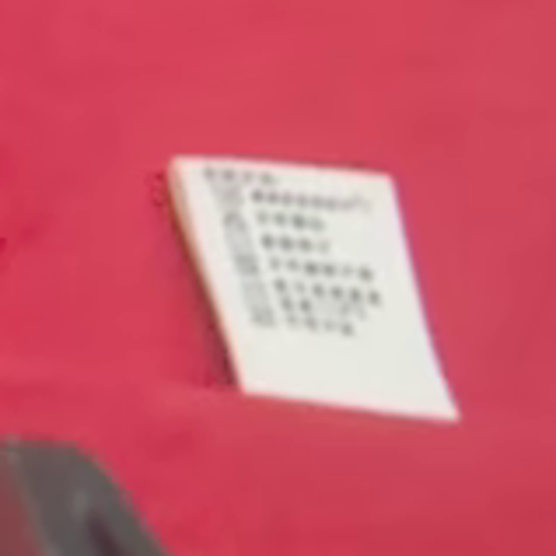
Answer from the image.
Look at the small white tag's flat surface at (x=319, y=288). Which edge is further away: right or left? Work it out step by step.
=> Normal (right, down, forward): (0.43, -0.55, -0.72)
Result: Right
